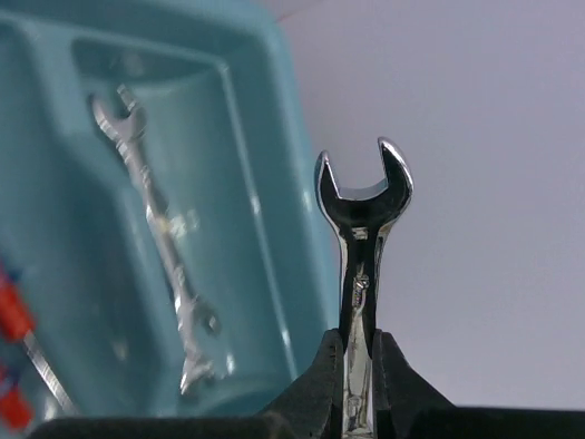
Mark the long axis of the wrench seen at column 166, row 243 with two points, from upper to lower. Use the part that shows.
column 111, row 87 and column 216, row 381
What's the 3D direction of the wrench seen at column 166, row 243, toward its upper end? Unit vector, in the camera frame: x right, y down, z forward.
[-0.27, -0.96, -0.06]
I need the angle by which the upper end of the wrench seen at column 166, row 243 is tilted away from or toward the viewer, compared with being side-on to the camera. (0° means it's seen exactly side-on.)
2° toward the viewer
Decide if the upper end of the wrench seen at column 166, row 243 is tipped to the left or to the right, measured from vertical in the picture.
to the left
